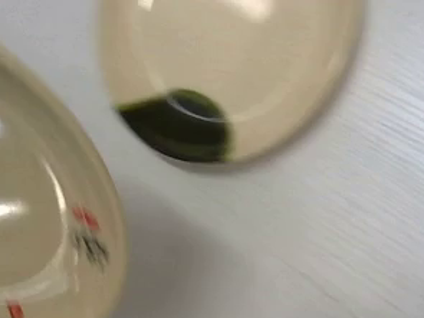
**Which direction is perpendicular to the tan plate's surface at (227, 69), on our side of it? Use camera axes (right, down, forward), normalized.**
[-0.41, -0.21, -0.88]

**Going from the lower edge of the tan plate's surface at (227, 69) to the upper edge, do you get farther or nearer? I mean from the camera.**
farther

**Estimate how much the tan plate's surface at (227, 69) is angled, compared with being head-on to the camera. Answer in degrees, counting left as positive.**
24

